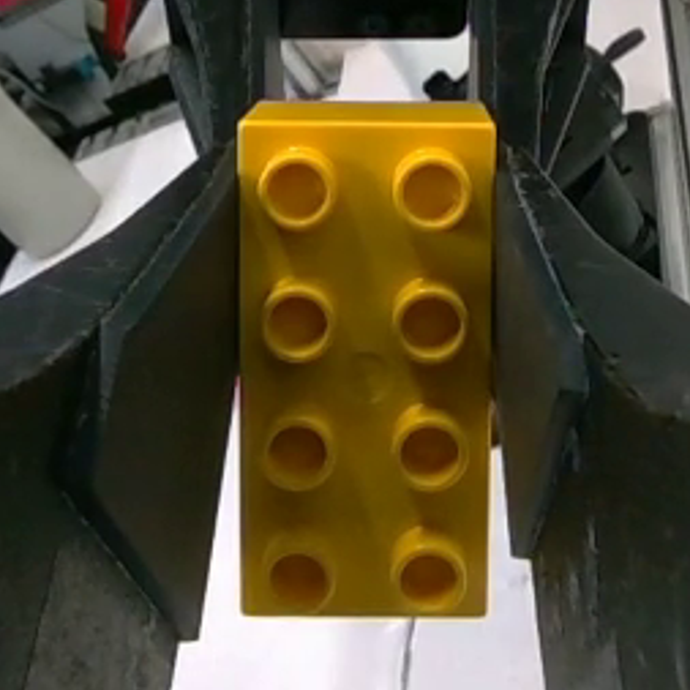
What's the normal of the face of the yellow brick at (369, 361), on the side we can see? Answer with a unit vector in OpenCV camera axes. x=-0.05, y=0.27, z=-0.96
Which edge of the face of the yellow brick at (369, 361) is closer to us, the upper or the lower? upper
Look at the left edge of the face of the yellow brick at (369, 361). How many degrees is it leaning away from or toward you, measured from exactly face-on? away by 2°
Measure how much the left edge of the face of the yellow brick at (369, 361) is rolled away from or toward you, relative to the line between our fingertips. toward by 1°
